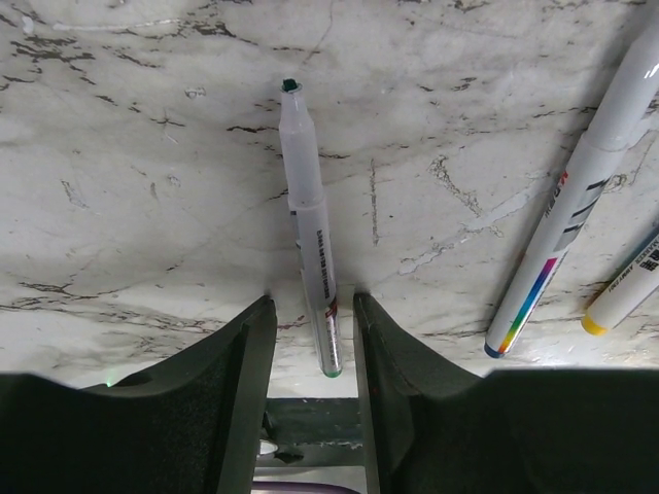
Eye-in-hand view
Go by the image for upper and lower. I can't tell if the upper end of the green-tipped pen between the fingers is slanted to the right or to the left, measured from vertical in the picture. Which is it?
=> To the left.
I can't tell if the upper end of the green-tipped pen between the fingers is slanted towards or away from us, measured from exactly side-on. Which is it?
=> Towards us.
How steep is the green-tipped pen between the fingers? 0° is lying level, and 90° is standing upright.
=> 2 deg.
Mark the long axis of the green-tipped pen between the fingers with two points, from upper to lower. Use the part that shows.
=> <288, 78> and <333, 377>
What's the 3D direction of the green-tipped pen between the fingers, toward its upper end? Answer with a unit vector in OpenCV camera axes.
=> (-0.08, -0.70, -0.71)
